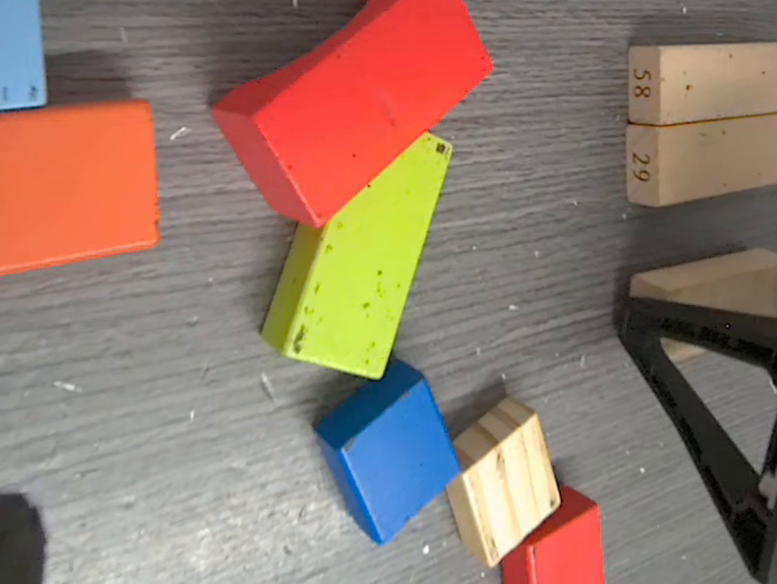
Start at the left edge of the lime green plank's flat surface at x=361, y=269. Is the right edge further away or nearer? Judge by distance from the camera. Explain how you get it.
Normal (right, down, forward): (0.52, 0.23, -0.82)
Result: Further away
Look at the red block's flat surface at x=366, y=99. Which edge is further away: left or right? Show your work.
Normal (right, down, forward): (0.52, 0.22, -0.83)
Result: Right
